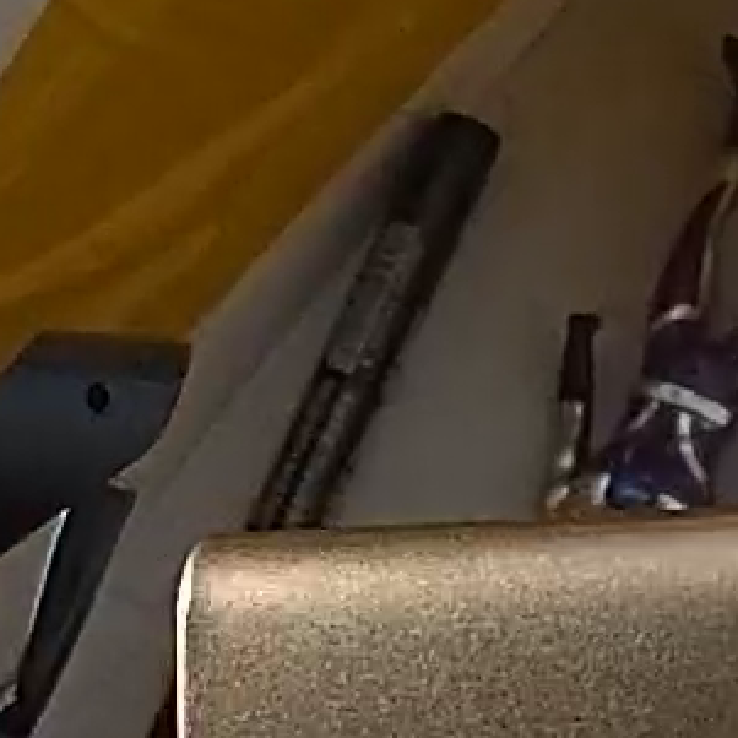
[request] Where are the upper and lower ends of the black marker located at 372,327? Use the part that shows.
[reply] 471,115 and 276,541
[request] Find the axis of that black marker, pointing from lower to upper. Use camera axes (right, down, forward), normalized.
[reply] x=0.40, y=-0.89, z=0.22
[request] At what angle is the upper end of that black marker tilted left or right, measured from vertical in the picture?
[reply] 24 degrees right.
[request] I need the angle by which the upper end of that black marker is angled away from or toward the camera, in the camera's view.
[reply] 15 degrees away.
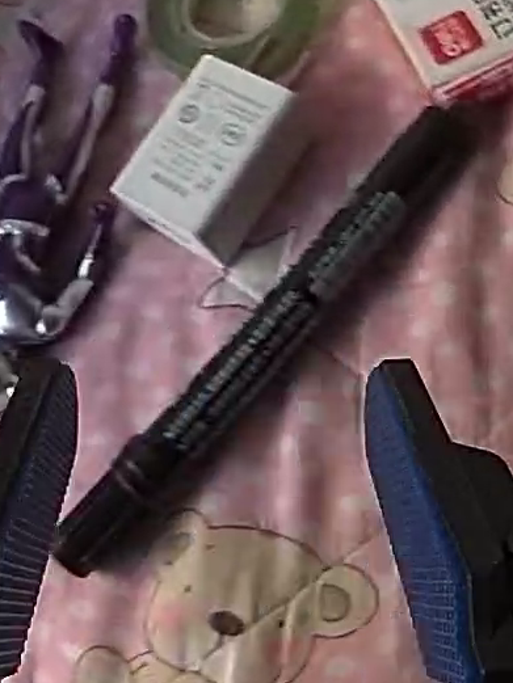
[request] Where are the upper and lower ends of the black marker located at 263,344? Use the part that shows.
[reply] 454,113 and 62,564
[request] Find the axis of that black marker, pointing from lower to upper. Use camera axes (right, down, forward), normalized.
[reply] x=0.65, y=-0.76, z=0.04
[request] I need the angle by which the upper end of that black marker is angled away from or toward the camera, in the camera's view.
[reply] 3 degrees away.
